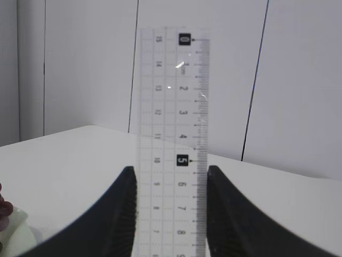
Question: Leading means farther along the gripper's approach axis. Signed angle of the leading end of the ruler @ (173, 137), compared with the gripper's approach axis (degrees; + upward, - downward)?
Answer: 65

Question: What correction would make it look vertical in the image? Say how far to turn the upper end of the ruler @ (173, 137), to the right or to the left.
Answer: turn it to the right by 1 degree

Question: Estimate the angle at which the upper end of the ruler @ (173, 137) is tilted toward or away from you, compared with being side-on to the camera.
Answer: toward me by 4 degrees

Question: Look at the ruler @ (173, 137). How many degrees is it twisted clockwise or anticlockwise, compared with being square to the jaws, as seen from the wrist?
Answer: anticlockwise by 1 degree

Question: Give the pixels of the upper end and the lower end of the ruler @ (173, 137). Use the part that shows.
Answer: (171, 26) and (176, 256)

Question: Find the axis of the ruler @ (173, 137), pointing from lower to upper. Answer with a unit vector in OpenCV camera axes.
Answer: (-0.02, -1.00, -0.03)

